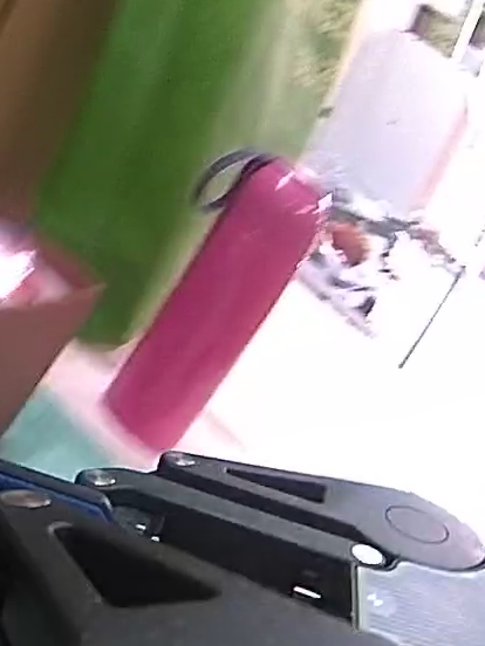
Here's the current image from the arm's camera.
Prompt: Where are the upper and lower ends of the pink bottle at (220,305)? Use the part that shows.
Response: (301,171) and (130,433)

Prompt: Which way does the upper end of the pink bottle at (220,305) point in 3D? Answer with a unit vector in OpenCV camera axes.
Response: (0.56, -0.77, -0.29)

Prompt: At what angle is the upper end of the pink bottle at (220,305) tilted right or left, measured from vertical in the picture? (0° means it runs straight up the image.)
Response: Right by 33 deg

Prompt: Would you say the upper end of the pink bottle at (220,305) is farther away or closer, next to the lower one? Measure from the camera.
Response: Closer

